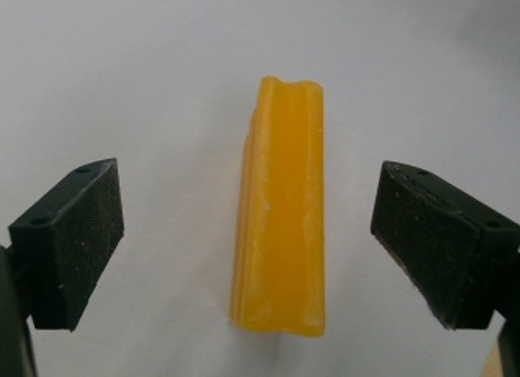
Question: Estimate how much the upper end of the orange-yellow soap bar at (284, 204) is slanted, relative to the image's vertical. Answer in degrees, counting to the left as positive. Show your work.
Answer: Ends: upper (289, 77); lower (278, 333)
Result: -2

